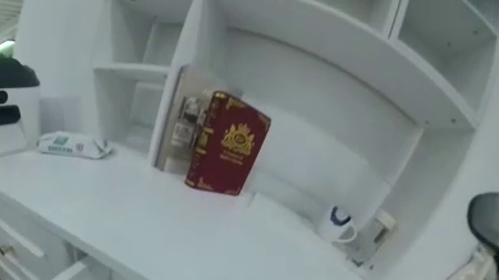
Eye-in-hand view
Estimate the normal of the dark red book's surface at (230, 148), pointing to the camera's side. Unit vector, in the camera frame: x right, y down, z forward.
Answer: [0.64, 0.22, -0.74]
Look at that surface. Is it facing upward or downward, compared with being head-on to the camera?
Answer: Down.
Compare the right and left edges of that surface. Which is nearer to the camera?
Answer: Left.
